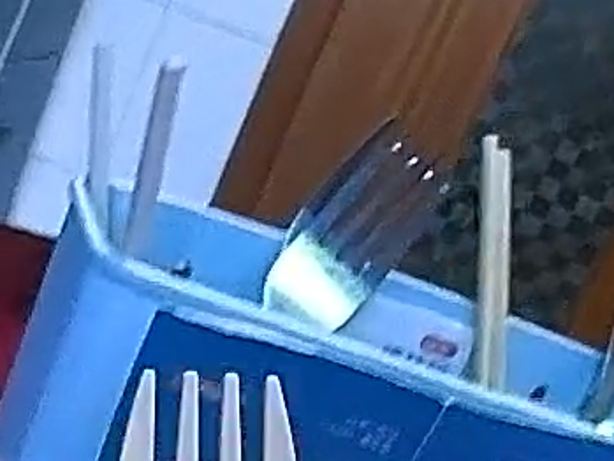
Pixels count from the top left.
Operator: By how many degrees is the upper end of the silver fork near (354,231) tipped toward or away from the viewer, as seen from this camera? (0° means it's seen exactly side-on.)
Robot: toward the viewer by 5°
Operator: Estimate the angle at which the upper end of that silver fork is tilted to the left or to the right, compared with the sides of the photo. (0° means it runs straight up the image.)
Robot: to the right by 39°
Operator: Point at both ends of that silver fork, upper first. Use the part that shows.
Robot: (425,144) and (284,319)
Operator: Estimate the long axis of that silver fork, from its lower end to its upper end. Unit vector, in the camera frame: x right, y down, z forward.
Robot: [0.61, -0.78, -0.12]
